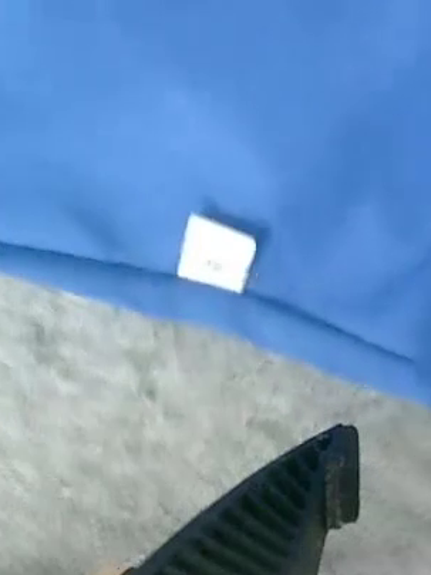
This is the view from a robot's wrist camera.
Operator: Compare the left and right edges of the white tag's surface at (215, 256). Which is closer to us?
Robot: the right edge
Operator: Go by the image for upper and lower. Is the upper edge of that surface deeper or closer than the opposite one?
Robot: closer
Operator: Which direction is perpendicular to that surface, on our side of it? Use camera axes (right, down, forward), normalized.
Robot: (-0.33, 0.48, -0.81)
